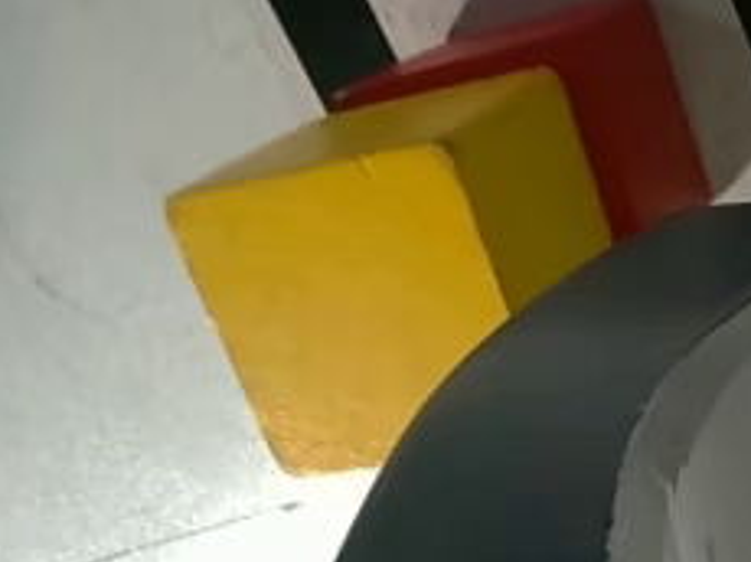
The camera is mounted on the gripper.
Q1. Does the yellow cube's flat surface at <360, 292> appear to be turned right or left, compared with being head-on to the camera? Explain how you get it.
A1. Normal (right, down, forward): (-0.44, 0.35, -0.83)
Result: left

